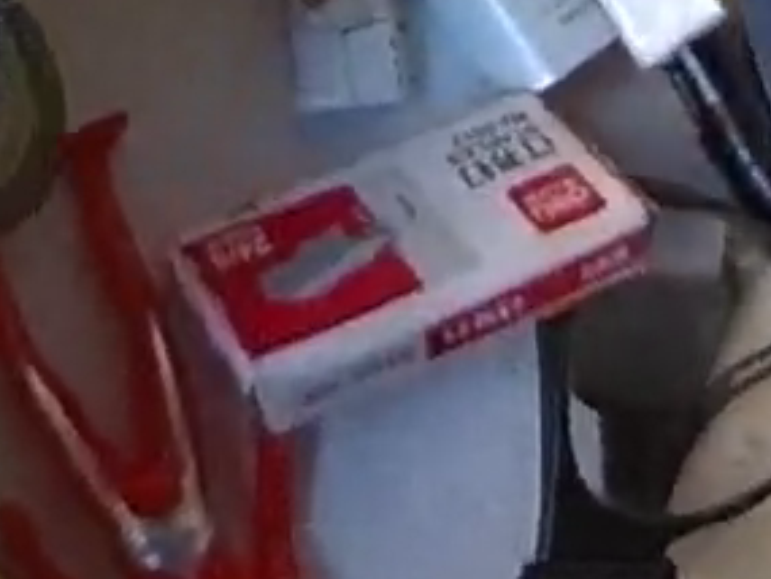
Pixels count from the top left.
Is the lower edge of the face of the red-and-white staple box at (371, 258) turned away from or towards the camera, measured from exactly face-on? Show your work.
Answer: Normal (right, down, forward): [0.05, -0.30, -0.95]
Result: Towards
